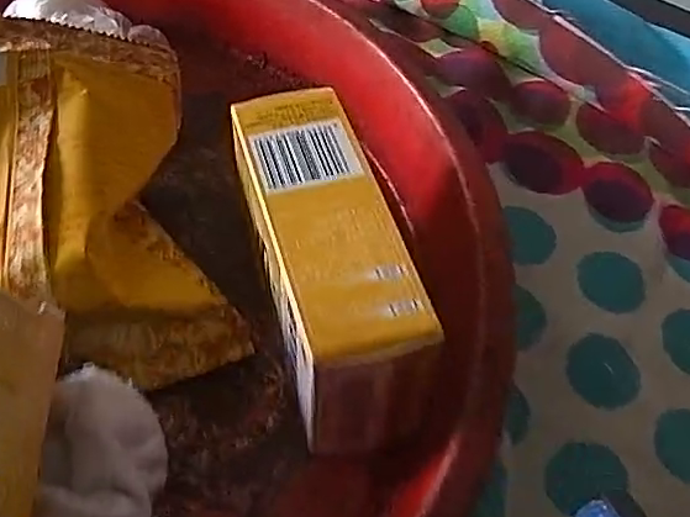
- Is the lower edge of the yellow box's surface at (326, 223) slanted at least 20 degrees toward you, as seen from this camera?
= yes
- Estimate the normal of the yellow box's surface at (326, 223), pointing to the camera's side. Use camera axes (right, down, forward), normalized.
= [0.03, -0.61, -0.79]
